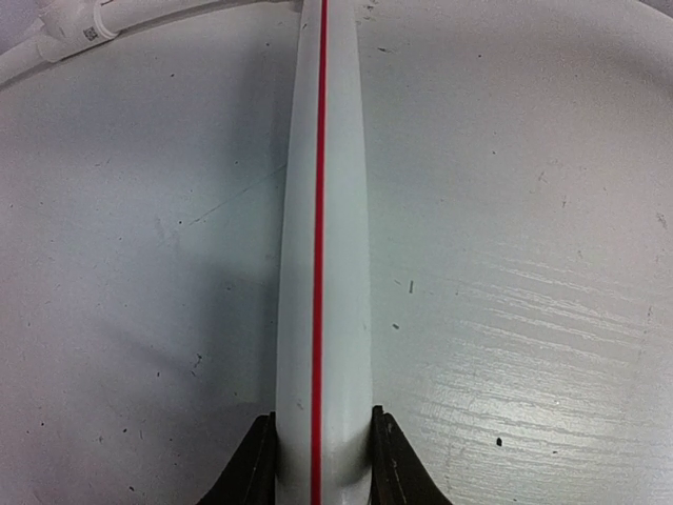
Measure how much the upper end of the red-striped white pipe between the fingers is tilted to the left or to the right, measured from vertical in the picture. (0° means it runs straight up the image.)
1° to the right
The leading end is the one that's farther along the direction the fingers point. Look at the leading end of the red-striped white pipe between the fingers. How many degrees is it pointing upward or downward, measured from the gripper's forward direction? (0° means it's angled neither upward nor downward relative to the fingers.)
41° upward
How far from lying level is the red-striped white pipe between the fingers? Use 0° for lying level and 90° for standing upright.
3°
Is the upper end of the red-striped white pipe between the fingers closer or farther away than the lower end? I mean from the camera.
Farther away
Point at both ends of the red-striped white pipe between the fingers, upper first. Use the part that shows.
(330, 0) and (323, 504)
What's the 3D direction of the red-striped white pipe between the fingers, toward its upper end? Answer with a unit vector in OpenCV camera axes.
(0.00, -0.92, 0.39)
